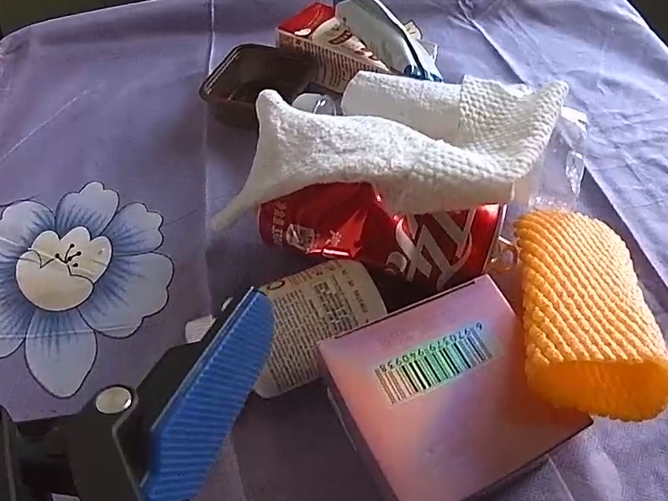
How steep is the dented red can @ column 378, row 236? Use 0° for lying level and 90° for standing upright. 4 deg
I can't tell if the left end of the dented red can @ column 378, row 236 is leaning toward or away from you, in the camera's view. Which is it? away from me
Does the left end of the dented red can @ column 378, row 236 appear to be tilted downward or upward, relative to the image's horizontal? upward
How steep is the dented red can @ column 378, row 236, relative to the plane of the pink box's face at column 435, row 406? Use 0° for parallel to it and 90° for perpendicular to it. 4 deg
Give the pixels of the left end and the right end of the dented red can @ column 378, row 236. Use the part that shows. column 261, row 203 and column 497, row 266
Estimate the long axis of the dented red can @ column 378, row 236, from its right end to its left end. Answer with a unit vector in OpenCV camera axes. (-0.92, -0.26, 0.30)
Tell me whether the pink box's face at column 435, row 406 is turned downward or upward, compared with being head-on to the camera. upward
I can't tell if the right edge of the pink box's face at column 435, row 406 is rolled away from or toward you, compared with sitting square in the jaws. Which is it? away from me
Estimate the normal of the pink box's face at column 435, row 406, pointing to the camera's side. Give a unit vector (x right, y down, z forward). (-0.03, -0.58, -0.81)
